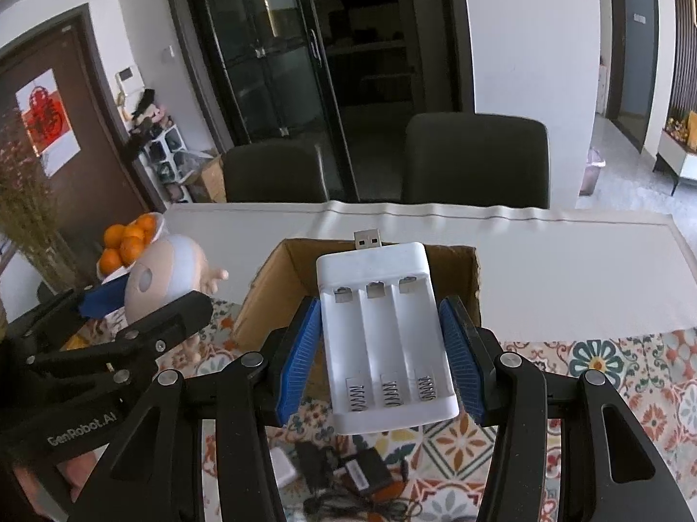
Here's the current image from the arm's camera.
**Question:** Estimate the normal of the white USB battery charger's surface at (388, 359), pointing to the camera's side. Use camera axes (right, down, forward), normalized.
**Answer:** (-0.14, -0.52, -0.85)

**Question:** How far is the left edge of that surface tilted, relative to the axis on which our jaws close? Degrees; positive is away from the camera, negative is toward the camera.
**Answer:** 3

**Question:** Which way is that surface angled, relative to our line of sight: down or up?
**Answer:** Up

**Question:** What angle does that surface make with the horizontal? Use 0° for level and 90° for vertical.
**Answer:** 14 degrees

